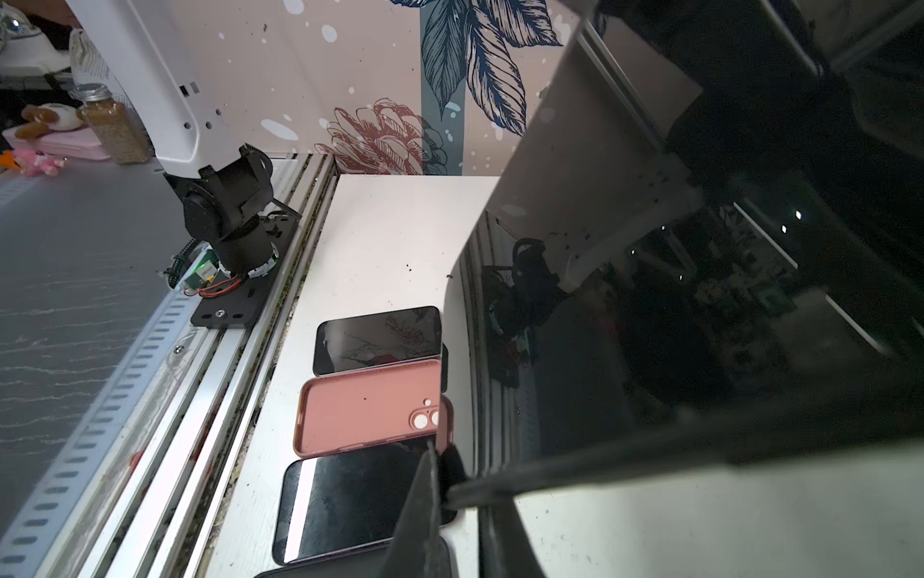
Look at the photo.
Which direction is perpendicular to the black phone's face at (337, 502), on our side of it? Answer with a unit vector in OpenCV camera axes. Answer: x=0.02, y=-0.67, z=-0.74
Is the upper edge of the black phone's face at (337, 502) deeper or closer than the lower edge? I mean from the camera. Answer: deeper
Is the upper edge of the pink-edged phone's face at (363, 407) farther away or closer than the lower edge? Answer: farther away
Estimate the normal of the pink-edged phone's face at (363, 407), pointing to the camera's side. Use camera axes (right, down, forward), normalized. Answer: x=0.03, y=-0.68, z=-0.73
